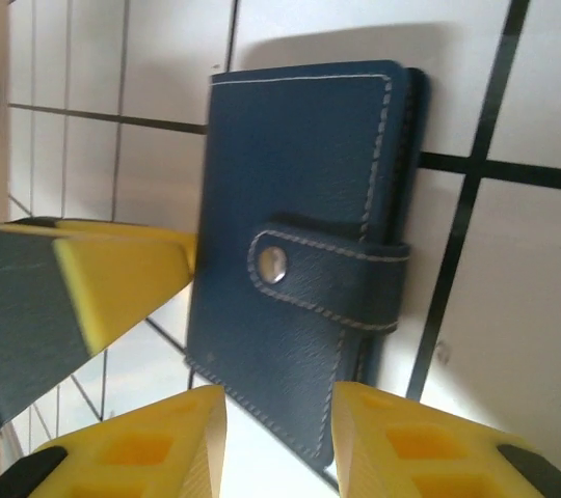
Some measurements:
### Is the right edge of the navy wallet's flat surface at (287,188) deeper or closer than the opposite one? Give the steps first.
Normal (right, down, forward): [-0.69, 0.04, -0.72]
Result: Closer.

